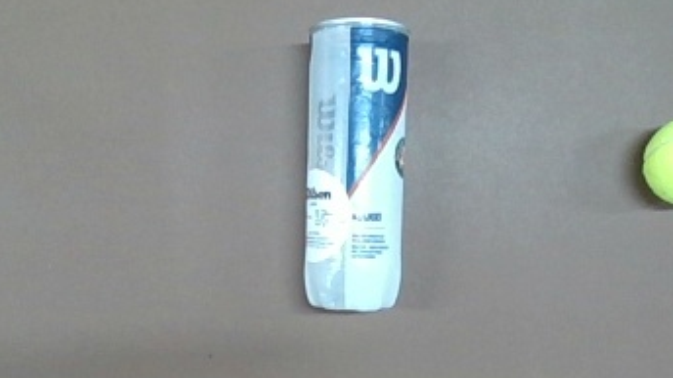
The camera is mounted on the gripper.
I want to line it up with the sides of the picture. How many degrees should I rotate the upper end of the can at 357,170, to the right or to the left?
turn it 1 degree left
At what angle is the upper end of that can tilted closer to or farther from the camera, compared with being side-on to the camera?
5 degrees farther
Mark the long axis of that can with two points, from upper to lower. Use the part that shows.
358,18 and 355,310
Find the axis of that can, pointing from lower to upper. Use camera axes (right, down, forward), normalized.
x=0.01, y=-1.00, z=0.07
